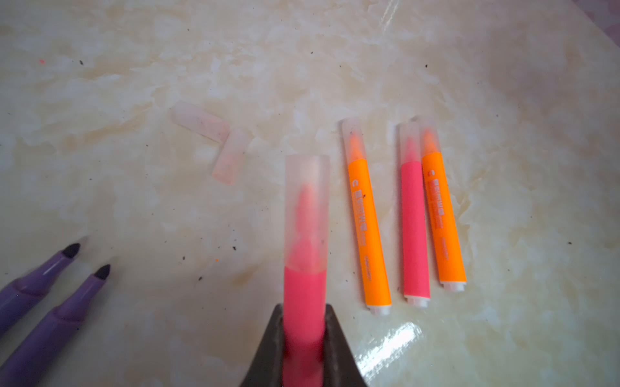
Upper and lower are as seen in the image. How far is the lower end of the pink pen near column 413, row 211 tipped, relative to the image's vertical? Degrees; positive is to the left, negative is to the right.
-3

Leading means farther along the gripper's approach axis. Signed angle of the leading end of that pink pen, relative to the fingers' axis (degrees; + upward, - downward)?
42

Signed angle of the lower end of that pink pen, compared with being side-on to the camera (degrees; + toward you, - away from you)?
22

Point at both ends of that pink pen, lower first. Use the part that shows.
column 418, row 307 and column 409, row 121

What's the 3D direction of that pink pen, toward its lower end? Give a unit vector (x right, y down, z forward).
[-0.13, 0.92, -0.37]

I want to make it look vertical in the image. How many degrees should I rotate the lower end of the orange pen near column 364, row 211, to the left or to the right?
turn it 8° to the left

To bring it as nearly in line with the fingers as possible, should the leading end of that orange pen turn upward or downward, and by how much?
turn it 43° downward

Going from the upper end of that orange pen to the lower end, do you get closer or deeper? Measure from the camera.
closer

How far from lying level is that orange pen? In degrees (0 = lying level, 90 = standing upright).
1°

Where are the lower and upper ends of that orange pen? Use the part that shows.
column 379, row 315 and column 351, row 117

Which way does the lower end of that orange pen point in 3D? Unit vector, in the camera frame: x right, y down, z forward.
[0.06, 0.94, -0.35]

